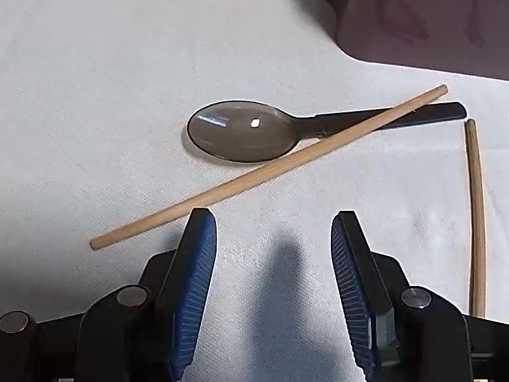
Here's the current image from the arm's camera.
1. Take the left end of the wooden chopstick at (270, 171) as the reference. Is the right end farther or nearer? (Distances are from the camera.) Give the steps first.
Ends: right (447, 88); left (90, 246)
Axis, left to right (right, down, forward): x=0.85, y=-0.39, z=0.36
Result: Farther.
